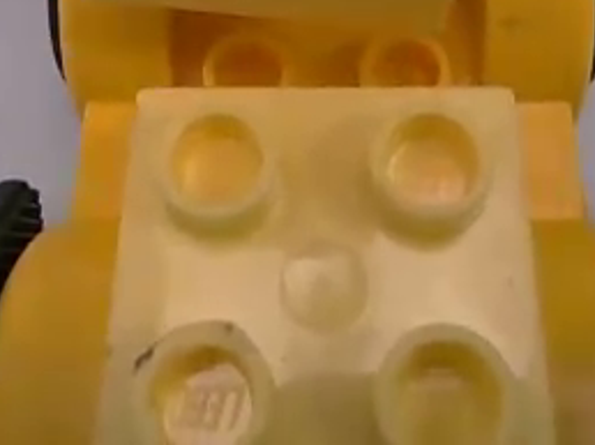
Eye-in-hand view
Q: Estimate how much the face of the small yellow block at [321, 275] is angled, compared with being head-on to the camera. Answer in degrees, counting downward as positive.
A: -10
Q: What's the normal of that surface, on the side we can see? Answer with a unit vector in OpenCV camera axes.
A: (-0.01, -0.23, -0.97)
